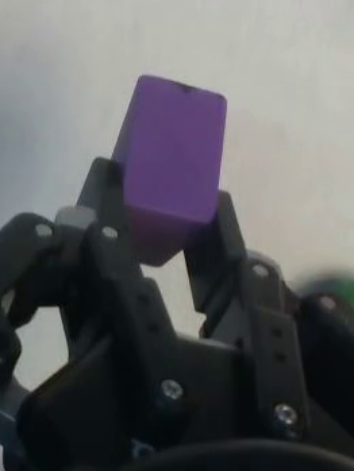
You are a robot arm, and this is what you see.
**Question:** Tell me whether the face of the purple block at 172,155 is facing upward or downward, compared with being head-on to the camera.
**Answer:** Upward.

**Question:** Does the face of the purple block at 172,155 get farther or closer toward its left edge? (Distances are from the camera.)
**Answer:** Closer.

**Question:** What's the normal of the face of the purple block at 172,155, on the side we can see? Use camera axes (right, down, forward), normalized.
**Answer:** (0.25, -0.46, -0.85)

